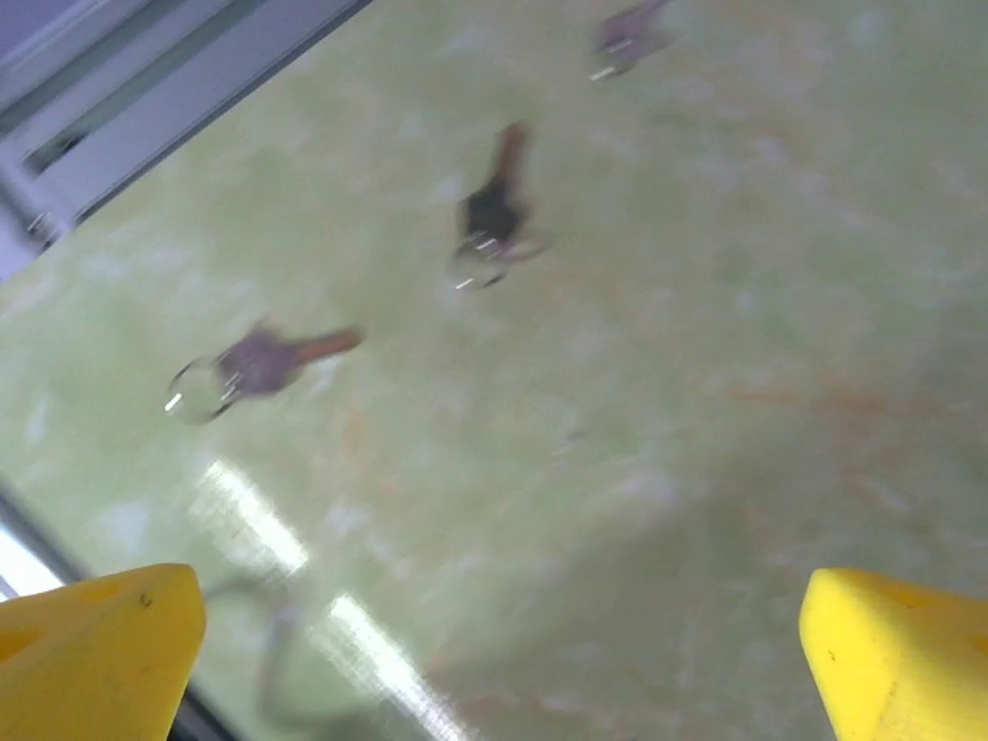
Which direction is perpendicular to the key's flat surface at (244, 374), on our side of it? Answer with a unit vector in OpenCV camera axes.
x=0.11, y=0.03, z=-0.99
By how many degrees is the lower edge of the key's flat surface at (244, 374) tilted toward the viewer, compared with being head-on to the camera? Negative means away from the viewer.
-2
